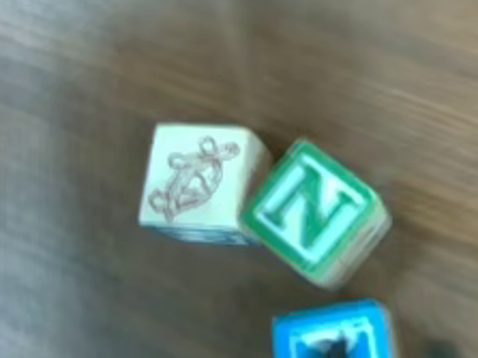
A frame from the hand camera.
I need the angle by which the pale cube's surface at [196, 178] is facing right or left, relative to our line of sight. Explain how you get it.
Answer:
Normal (right, down, forward): x=-0.31, y=-0.24, z=-0.92
Result: 22° left.
